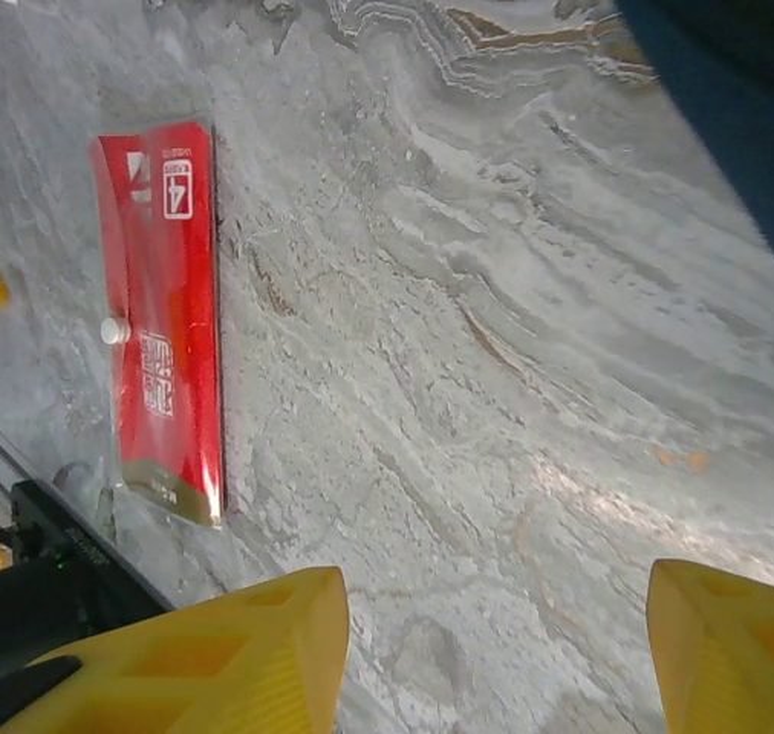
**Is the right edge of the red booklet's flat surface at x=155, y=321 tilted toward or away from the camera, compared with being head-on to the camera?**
Toward

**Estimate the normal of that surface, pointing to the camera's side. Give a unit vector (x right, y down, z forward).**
[-0.70, 0.10, -0.70]

